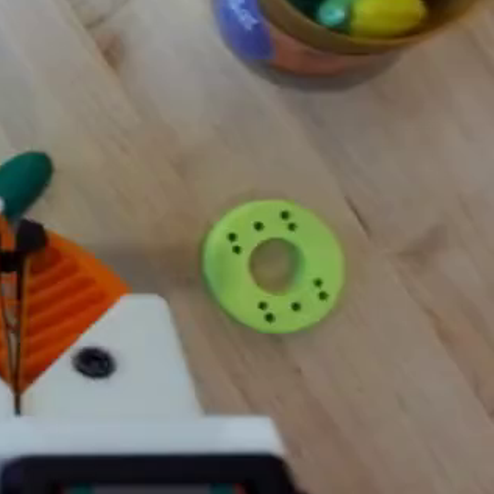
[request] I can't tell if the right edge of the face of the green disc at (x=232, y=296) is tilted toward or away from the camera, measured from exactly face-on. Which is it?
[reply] Away
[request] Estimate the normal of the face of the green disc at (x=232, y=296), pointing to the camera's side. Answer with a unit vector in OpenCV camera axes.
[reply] (0.34, 0.00, -0.94)
